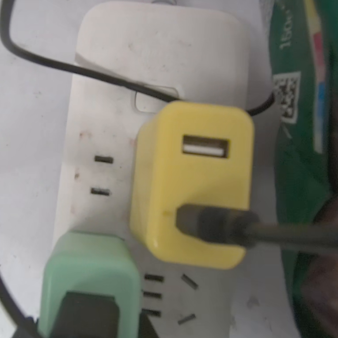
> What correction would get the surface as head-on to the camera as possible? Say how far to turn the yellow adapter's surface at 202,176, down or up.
Turn it down by 5 deg.
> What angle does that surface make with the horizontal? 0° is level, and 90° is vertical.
7 deg.
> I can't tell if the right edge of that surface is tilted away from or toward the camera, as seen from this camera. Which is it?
Away.
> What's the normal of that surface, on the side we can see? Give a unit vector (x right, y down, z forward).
(0.09, -0.11, -0.99)
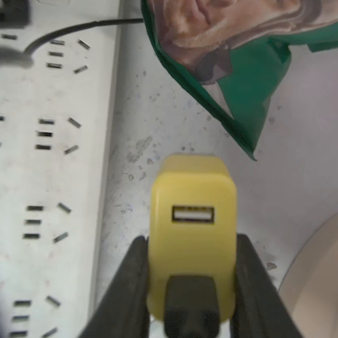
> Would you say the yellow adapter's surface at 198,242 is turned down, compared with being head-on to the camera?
Yes.
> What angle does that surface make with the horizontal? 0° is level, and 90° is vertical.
10 deg.
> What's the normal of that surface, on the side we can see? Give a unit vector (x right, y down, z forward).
(-0.08, 0.14, -0.99)
